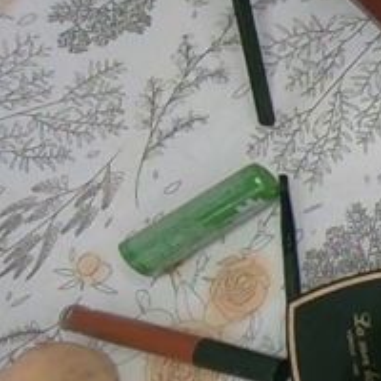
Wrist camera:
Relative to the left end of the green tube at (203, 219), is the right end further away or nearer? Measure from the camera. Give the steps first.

Ends: right (272, 176); left (129, 264)
Axis, left to right (right, down, forward): x=0.77, y=-0.57, z=-0.28
Result: nearer

